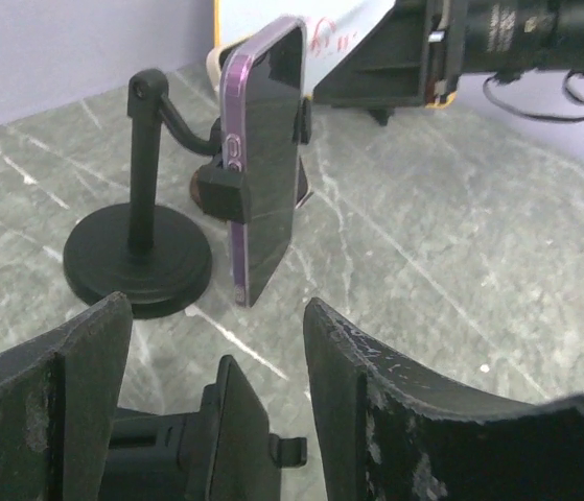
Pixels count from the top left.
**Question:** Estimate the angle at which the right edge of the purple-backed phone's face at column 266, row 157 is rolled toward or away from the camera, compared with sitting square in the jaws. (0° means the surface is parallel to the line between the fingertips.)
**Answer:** away from the camera by 63 degrees

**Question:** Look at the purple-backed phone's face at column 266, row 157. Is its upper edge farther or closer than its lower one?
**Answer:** closer

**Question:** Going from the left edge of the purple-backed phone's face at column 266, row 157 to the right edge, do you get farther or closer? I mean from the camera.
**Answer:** farther

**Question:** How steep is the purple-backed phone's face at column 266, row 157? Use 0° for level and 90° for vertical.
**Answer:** 77 degrees

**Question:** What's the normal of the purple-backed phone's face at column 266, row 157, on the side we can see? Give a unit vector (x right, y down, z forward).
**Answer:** x=0.93, y=0.28, z=-0.26

